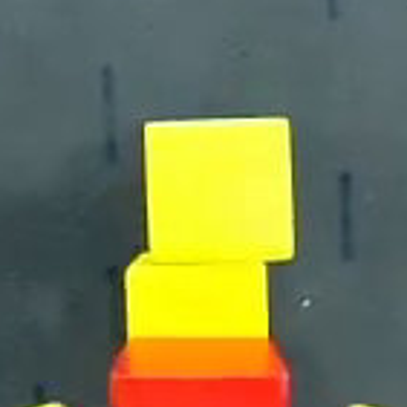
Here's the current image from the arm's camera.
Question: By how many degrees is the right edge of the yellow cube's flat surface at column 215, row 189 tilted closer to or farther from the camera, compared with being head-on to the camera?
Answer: farther by 2°

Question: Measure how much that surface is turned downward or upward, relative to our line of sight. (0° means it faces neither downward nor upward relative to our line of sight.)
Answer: 0°

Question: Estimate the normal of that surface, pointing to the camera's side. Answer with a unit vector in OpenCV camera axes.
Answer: (0.01, 0.03, -1.00)

